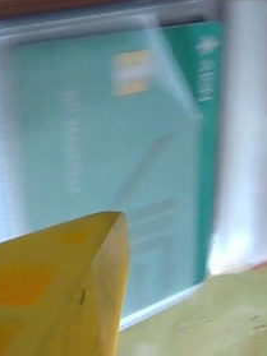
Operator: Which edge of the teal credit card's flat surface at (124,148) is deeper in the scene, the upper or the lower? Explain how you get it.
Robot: Normal (right, down, forward): x=0.41, y=0.50, z=-0.76
Result: Lower
